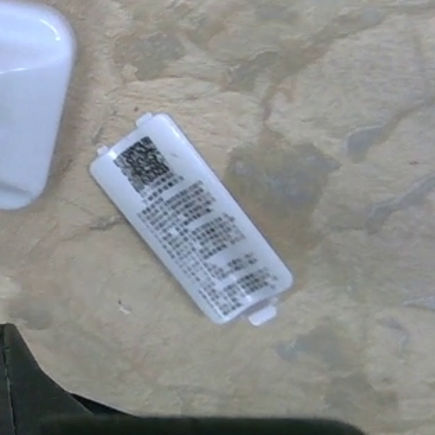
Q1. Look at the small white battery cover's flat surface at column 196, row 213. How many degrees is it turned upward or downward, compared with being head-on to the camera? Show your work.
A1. Normal (right, down, forward): (0.00, 0.39, -0.92)
Result: Down by 22 degrees

